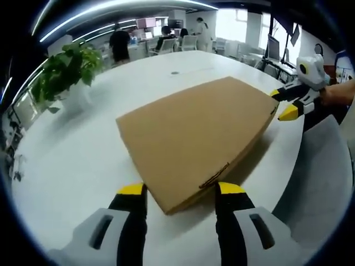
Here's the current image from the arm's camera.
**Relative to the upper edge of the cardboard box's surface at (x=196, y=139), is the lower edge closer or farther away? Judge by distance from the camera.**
closer

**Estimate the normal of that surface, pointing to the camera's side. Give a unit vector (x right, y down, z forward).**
x=-0.05, y=-0.66, z=-0.75

